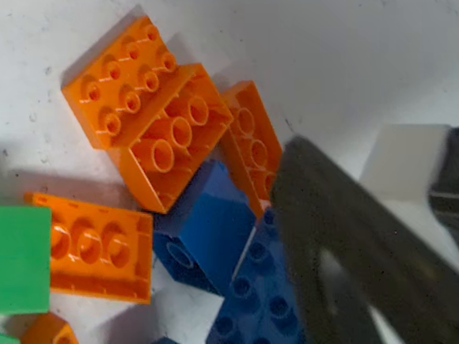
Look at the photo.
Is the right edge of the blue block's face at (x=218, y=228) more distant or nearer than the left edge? more distant
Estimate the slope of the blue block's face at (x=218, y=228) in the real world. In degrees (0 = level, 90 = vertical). 2°
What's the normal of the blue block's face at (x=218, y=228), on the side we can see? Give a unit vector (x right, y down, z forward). x=0.71, y=-0.01, z=-0.70
